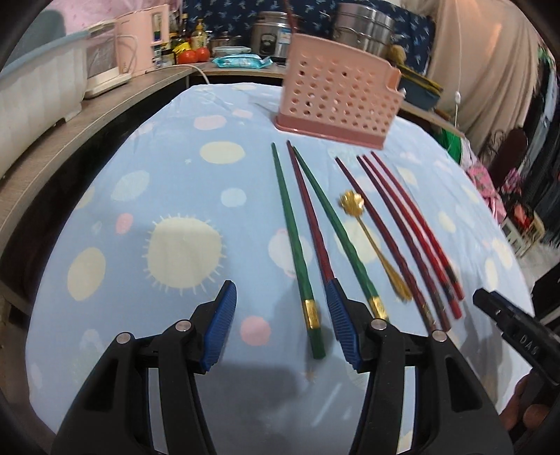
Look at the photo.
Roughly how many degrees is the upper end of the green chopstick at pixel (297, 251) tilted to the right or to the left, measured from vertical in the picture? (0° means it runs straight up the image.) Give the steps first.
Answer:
Ends: upper (272, 143); lower (319, 359)
Result: Left by 12 degrees
